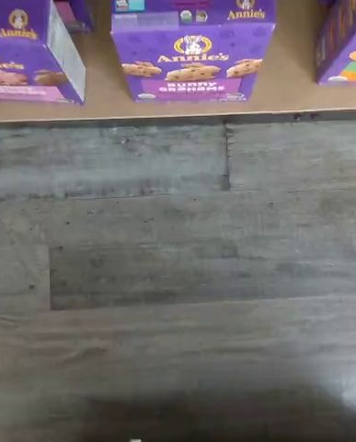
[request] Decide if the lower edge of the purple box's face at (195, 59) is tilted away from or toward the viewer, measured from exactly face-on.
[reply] away
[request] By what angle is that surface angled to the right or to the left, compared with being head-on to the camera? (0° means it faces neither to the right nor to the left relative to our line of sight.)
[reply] right by 4°
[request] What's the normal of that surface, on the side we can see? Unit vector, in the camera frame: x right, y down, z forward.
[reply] [0.02, 0.99, -0.11]
